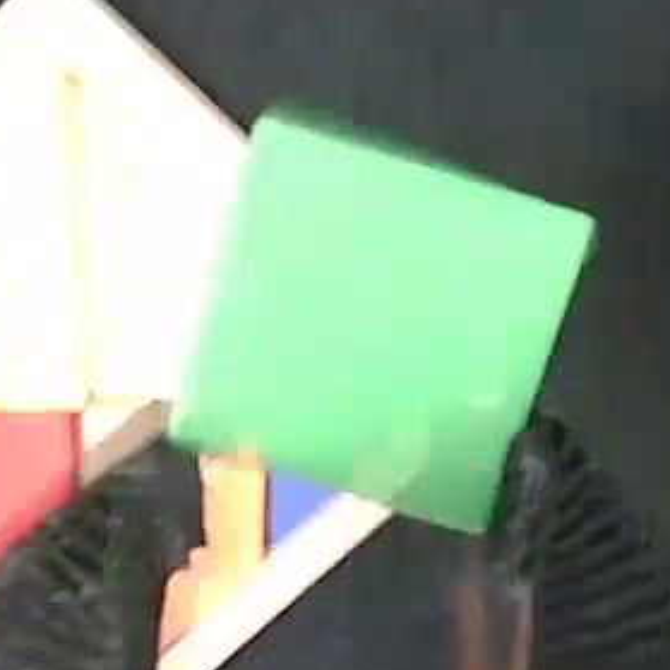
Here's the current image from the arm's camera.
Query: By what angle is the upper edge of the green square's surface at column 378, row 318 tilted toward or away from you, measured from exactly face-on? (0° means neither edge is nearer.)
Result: 9 degrees toward
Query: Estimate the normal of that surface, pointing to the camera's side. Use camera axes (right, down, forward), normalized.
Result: x=-0.03, y=0.17, z=-0.98
